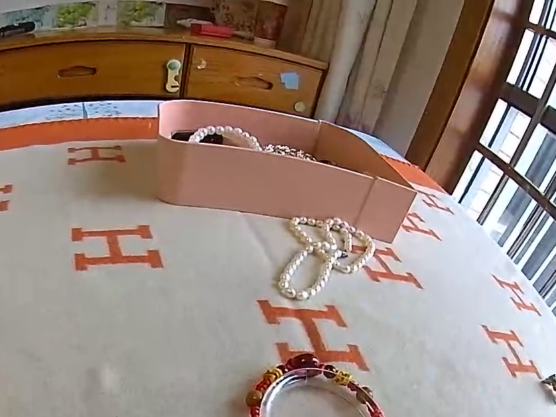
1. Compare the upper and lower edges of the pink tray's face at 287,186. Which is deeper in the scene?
lower
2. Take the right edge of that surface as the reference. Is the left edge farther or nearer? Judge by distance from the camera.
nearer
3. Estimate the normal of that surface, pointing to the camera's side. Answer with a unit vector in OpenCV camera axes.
[0.19, 0.47, -0.86]
